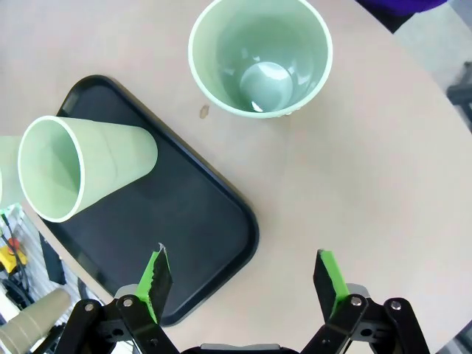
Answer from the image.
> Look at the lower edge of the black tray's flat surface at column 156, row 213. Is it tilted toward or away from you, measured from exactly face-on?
Away from me.
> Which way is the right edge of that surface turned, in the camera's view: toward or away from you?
Toward me.
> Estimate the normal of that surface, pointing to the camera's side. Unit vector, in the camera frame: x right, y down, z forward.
x=-0.15, y=0.16, z=-0.98
